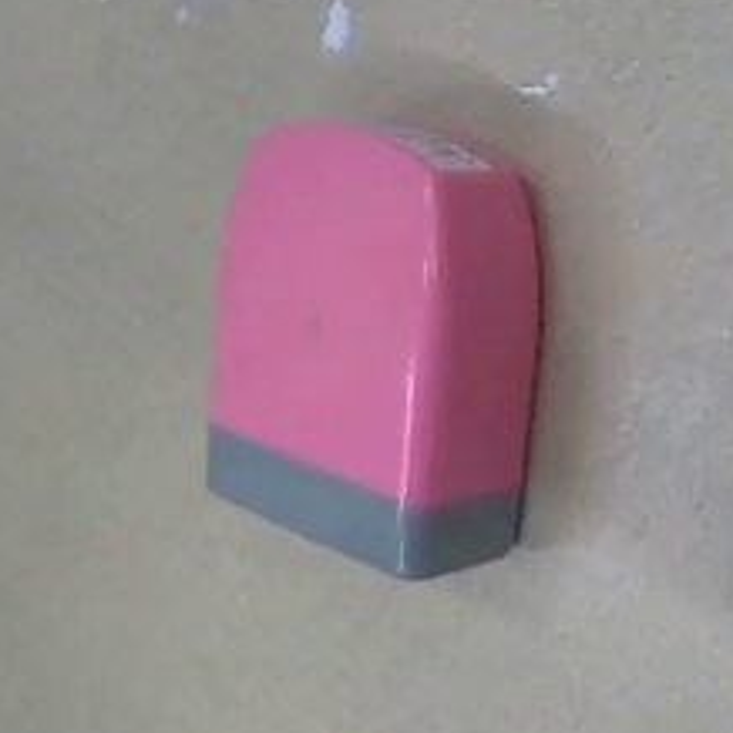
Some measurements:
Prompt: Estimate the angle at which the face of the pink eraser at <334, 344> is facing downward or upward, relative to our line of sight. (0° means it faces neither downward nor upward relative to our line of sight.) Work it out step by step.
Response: Normal (right, down, forward): x=-0.72, y=0.06, z=-0.69
Result: 4 degrees downward.

